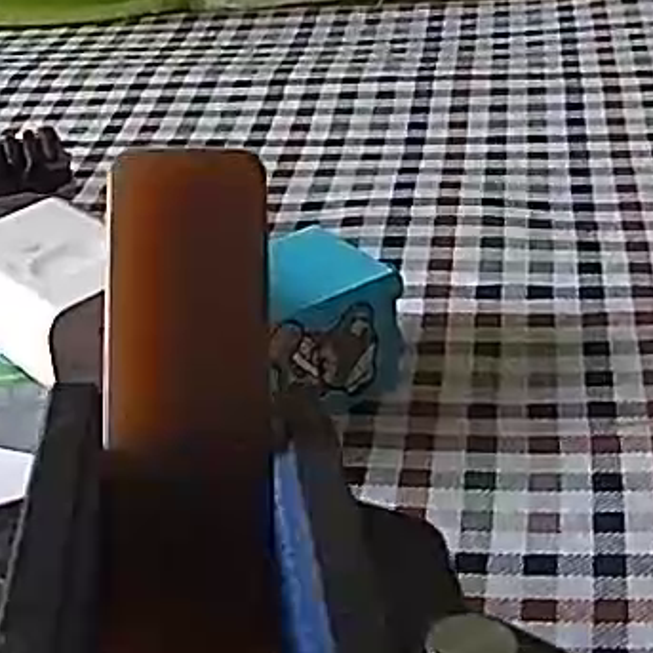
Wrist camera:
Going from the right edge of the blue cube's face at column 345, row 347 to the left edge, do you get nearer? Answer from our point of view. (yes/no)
yes
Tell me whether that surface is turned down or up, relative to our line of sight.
down
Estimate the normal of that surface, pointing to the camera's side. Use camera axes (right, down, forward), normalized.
x=0.57, y=0.39, z=-0.72
